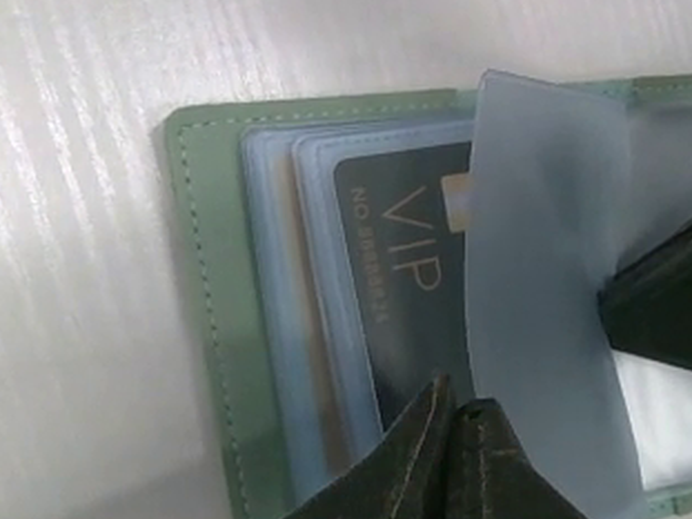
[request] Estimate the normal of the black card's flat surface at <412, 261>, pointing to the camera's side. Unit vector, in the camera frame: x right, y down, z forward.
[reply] [0.25, -0.04, -0.97]
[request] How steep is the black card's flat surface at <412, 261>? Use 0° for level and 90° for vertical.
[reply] 4 deg
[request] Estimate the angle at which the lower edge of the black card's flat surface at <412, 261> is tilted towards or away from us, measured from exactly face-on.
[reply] 2 deg towards
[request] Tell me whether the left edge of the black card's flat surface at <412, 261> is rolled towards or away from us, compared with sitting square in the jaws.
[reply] towards
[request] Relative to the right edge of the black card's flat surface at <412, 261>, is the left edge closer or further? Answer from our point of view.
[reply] closer
